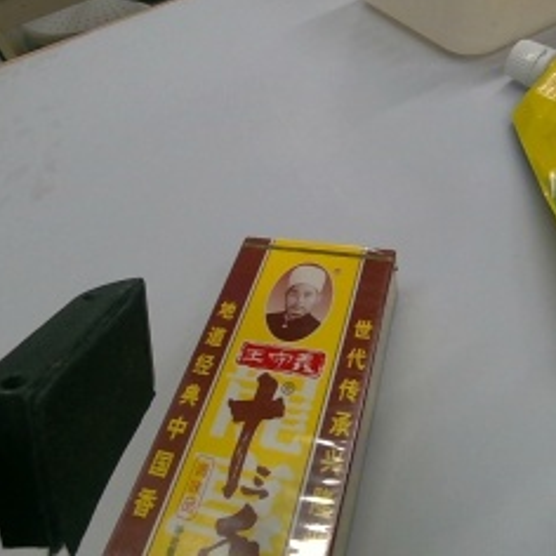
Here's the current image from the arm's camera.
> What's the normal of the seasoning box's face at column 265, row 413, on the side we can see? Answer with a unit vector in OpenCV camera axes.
(-0.18, -0.62, -0.76)
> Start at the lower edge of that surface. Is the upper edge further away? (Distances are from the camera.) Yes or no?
Yes.
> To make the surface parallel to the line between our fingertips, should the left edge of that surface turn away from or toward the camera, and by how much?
Turn it toward the camera by 8°.
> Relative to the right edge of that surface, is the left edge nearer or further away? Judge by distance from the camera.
Further away.
